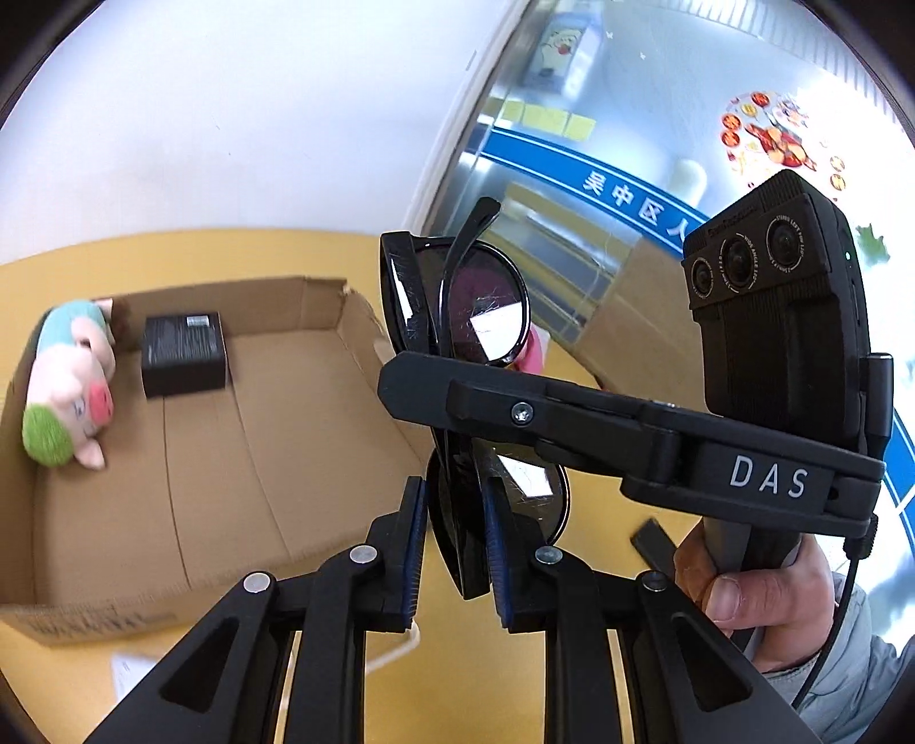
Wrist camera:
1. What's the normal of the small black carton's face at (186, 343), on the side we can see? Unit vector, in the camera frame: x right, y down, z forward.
[0.44, -0.75, -0.48]
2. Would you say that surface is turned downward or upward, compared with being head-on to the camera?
up
